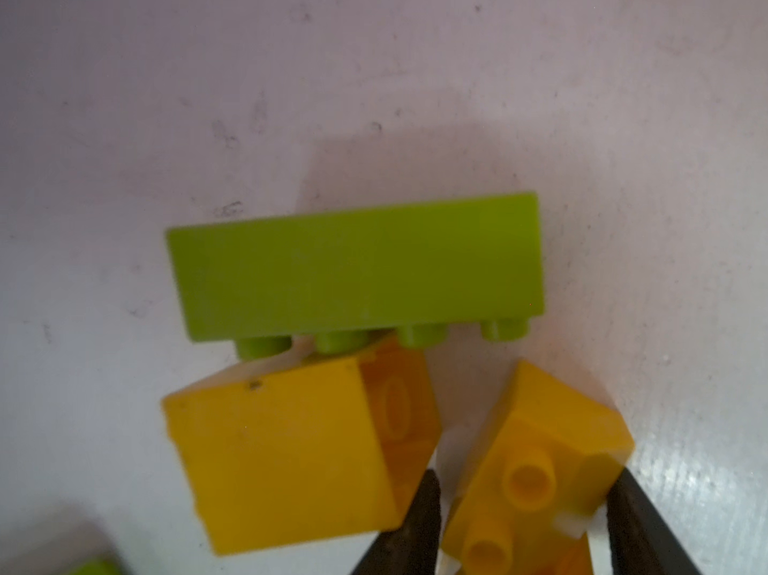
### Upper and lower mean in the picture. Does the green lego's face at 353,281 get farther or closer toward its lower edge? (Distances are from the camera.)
Farther

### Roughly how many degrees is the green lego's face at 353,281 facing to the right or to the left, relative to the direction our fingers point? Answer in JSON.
{"direction": "left", "degrees": 4}

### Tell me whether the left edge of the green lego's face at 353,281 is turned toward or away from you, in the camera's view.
Away

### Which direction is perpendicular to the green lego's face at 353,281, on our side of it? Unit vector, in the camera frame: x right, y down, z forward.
[-0.39, 0.15, -0.91]

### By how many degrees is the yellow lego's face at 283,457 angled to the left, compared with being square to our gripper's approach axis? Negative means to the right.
4

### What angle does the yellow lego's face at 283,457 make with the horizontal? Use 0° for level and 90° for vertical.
1°

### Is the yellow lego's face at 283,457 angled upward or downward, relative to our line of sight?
Down

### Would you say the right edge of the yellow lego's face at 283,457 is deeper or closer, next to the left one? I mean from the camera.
Closer

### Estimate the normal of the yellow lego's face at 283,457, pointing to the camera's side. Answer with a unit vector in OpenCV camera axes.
[-0.40, 0.15, -0.91]

